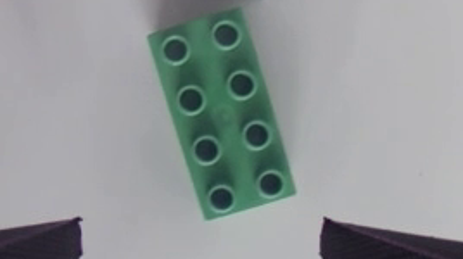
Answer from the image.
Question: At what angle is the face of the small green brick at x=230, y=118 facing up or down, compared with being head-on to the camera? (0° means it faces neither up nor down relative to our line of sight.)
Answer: 3 degrees down

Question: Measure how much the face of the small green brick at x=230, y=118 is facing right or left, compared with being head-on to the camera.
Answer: 2 degrees right

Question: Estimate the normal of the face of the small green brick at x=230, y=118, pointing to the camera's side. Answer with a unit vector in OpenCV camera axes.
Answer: (0.04, 0.09, -1.00)

